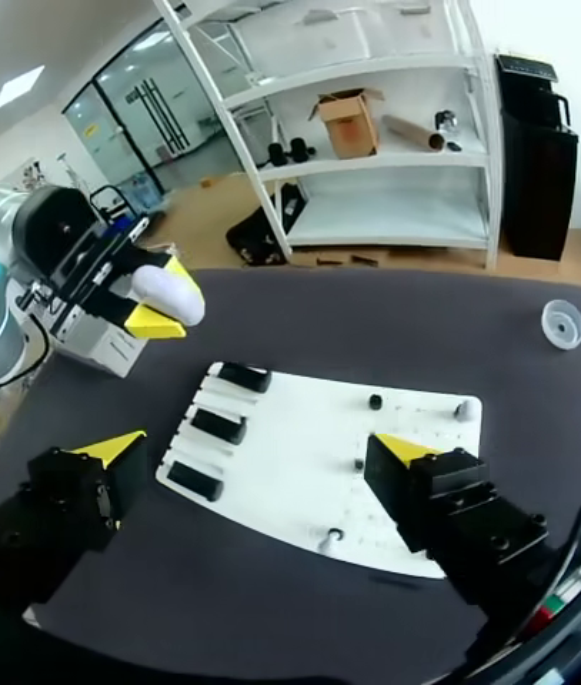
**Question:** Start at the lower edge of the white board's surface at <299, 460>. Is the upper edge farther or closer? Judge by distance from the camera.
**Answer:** Farther.

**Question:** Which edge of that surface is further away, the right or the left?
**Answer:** Left.

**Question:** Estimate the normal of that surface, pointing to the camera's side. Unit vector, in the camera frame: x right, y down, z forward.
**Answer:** x=-0.30, y=-0.60, z=-0.74

